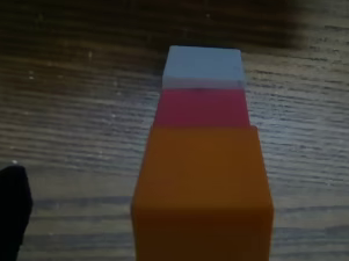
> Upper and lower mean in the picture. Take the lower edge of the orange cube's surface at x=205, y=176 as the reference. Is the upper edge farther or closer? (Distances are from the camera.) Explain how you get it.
Normal (right, down, forward): (-0.02, -0.82, -0.57)
Result: Farther
